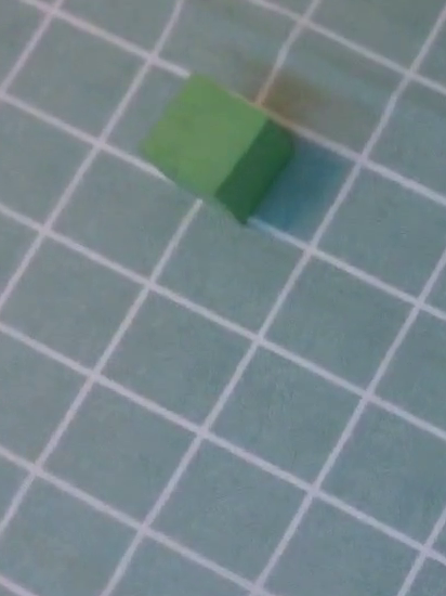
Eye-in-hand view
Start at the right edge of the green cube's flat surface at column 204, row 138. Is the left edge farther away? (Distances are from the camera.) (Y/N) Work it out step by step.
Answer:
Normal (right, down, forward): x=-0.33, y=-0.22, z=-0.92
Result: Y
